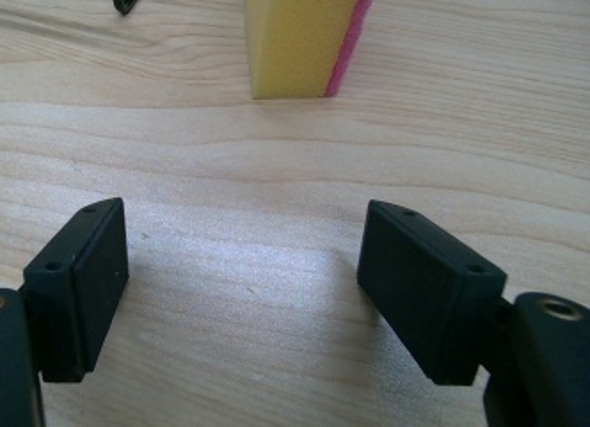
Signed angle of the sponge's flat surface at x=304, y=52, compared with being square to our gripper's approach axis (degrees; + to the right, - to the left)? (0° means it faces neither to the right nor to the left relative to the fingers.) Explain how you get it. Normal (right, down, forward): [0.13, 0.89, -0.43]
Fingers: [-0.20, -0.31, 0.93]
Result: 3
